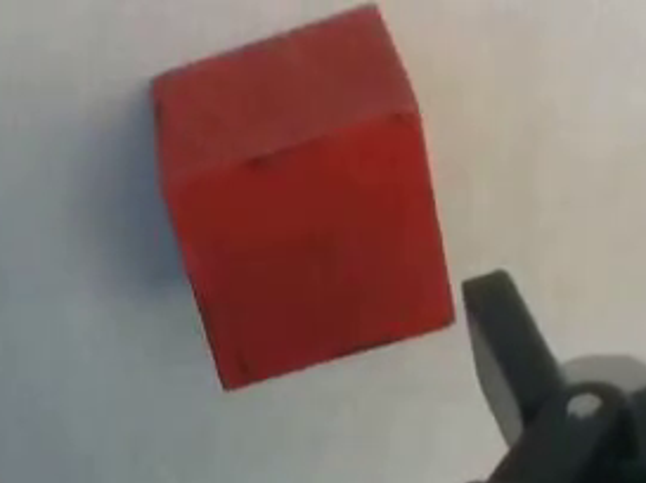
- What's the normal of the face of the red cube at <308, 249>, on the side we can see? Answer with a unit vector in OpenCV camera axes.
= (0.12, 0.48, -0.87)
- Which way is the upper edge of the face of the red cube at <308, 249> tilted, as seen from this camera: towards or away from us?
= towards
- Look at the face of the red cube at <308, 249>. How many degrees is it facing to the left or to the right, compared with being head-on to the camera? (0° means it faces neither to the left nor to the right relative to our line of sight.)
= right by 7 degrees
